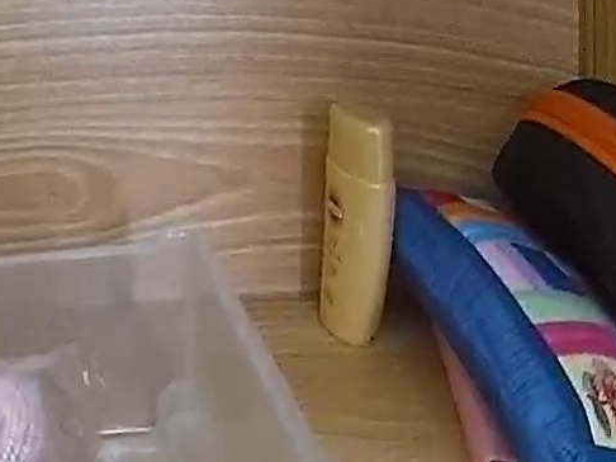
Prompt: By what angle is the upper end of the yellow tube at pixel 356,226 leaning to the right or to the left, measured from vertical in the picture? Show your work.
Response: Ends: upper 362,107; lower 343,344
Result: right by 5 deg

